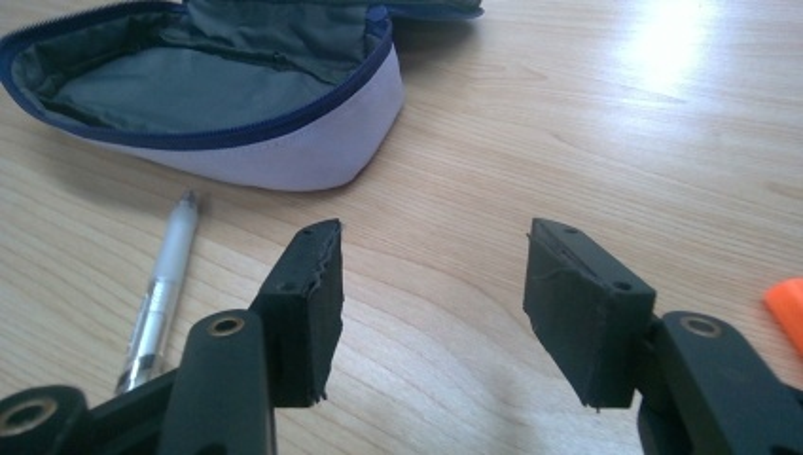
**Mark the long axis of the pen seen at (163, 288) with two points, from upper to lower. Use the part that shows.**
(191, 192) and (133, 394)

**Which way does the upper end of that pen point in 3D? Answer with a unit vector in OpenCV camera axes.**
x=-0.11, y=-0.77, z=0.63

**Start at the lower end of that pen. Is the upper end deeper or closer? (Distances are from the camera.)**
Deeper.

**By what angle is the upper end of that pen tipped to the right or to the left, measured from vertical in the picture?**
Right by 16°.

